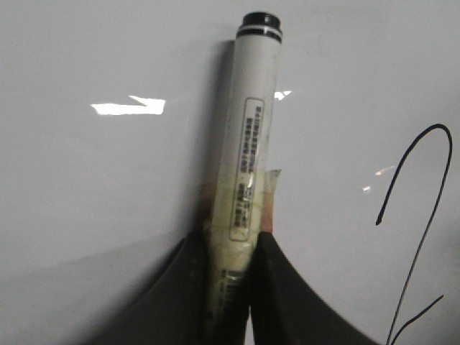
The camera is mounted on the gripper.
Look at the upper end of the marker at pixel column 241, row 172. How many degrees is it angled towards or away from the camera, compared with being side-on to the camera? 5° away.
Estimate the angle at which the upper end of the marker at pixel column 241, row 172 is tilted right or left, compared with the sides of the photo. 8° right.
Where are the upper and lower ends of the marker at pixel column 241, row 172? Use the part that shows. column 264, row 12 and column 217, row 337
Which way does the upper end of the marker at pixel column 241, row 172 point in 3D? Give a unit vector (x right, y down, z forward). [0.14, -0.99, 0.07]
